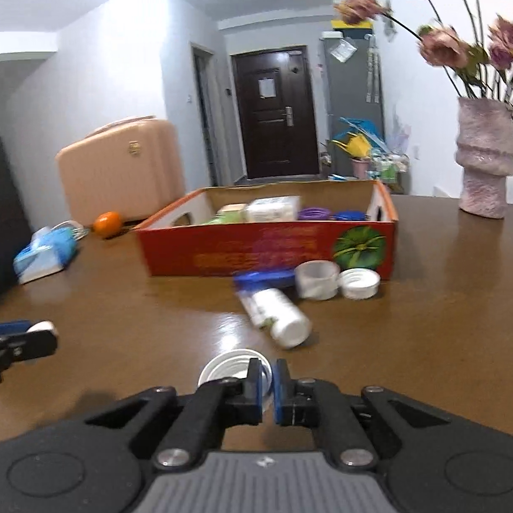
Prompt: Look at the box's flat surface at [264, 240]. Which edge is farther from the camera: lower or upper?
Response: the lower edge

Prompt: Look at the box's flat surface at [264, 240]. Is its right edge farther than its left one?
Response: nope

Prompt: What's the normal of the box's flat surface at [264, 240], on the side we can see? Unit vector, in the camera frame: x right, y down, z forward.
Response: (-0.26, 0.46, -0.85)

